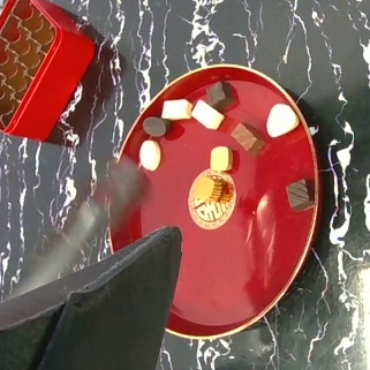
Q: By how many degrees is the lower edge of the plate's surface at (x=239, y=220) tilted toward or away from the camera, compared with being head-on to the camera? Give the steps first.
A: Normal (right, down, forward): [-0.71, -0.14, -0.70]
Result: 5° toward the camera
